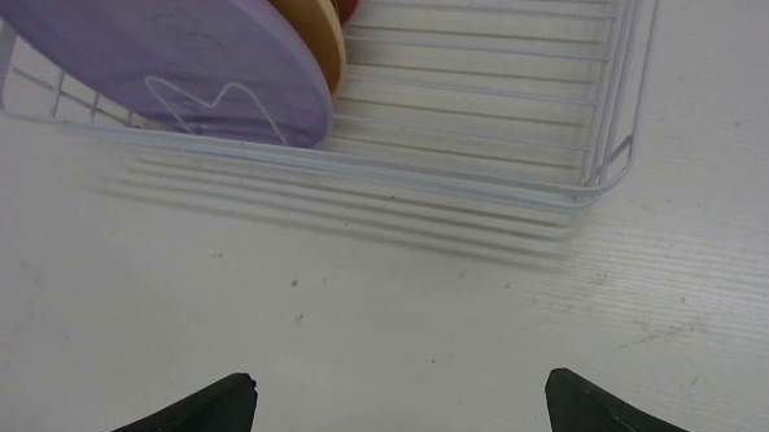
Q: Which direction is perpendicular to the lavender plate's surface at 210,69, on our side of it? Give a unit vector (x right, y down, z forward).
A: [-0.25, 0.92, -0.31]
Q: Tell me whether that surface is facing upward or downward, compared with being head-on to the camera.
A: down
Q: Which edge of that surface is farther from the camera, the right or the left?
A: left
